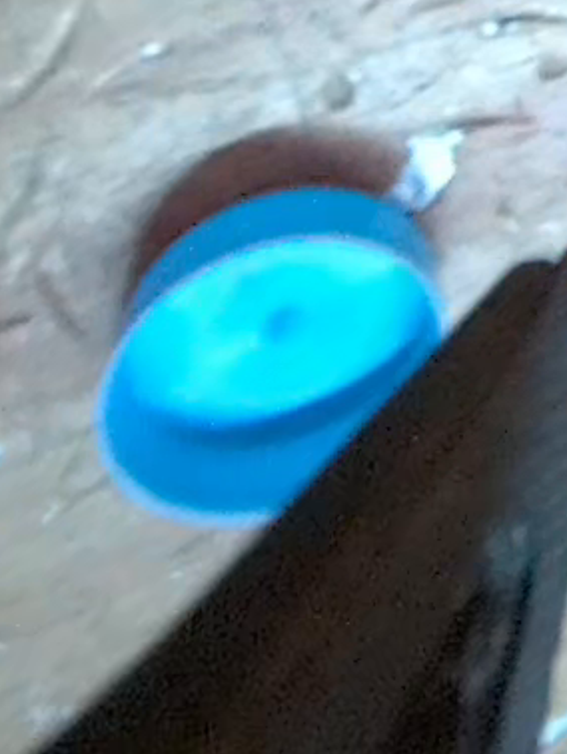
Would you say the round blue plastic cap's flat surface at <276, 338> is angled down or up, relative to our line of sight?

Down

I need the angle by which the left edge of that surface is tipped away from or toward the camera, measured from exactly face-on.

Toward the camera by 2 degrees

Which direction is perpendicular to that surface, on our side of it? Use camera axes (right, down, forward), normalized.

[0.03, 0.72, -0.69]

